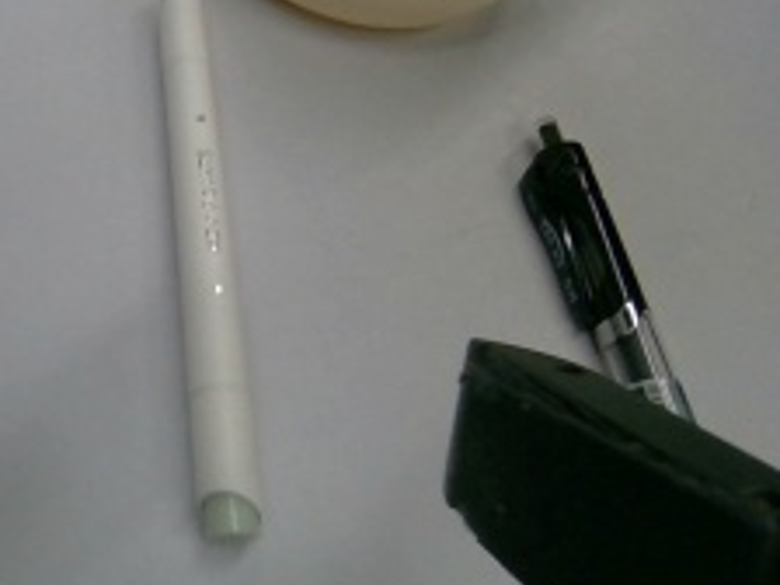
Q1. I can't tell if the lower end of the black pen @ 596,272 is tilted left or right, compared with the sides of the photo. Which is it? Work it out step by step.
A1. Ends: lower 659,425; upper 536,126
Result: Right

